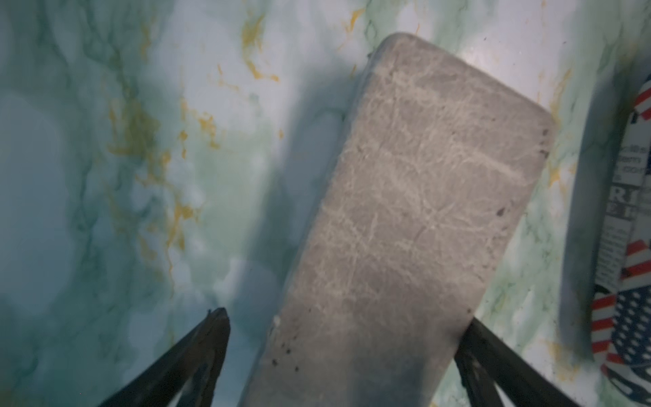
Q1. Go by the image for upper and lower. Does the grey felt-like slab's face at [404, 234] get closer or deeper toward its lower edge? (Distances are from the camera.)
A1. deeper

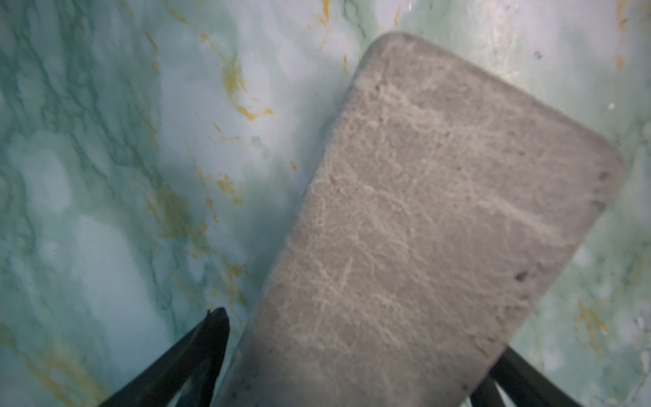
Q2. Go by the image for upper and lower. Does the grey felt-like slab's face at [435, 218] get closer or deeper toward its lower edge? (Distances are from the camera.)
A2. deeper

